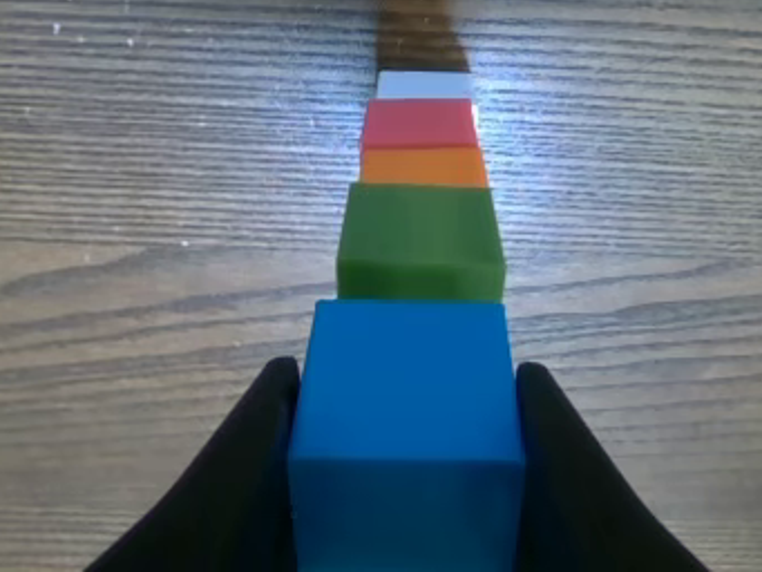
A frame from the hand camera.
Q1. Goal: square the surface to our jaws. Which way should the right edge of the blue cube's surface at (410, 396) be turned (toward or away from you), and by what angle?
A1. turn it 1° away from me

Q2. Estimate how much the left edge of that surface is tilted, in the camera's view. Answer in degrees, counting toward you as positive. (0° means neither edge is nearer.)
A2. 0

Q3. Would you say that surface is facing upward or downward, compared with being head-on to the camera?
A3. up

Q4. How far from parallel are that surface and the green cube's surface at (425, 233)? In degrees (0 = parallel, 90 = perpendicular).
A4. 2°

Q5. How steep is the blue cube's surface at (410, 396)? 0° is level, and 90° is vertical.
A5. 82°

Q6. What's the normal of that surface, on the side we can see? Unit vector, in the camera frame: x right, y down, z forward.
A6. (-0.02, -0.74, -0.67)

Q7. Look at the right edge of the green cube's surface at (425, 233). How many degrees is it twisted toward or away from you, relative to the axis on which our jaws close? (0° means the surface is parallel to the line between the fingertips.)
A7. 1° away

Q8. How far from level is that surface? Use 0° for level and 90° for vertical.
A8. 82°

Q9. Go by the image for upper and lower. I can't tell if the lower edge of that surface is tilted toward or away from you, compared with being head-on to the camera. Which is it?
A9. toward

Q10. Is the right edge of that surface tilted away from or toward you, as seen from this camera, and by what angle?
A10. 5° away

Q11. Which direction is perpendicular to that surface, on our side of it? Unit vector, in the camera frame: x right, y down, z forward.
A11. (0.01, -0.75, -0.66)

